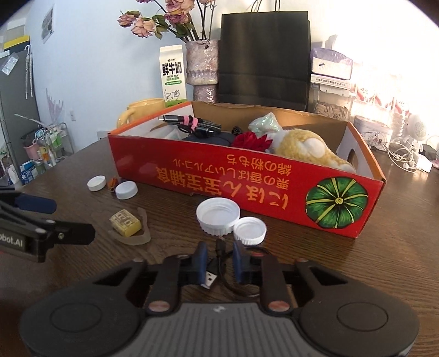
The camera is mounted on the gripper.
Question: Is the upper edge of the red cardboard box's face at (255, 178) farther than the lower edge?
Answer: nope

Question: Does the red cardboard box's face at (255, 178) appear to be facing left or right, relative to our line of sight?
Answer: left

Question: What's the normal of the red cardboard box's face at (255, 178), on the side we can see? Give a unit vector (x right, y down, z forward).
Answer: x=-0.41, y=0.51, z=-0.76

